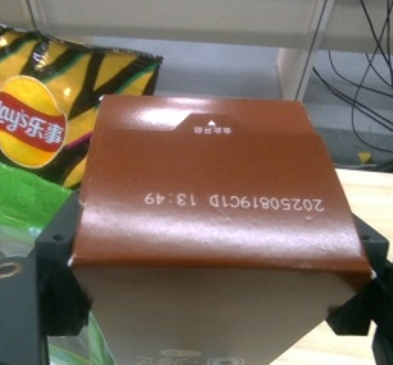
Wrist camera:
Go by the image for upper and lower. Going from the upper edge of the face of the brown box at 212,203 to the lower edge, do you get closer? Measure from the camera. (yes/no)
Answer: Yes.
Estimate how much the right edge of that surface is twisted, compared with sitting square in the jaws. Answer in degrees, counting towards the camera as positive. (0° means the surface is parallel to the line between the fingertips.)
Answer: -1
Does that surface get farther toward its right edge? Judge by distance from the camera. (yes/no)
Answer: Yes.
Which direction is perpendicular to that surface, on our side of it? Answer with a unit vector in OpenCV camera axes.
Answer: [0.09, -0.63, -0.77]
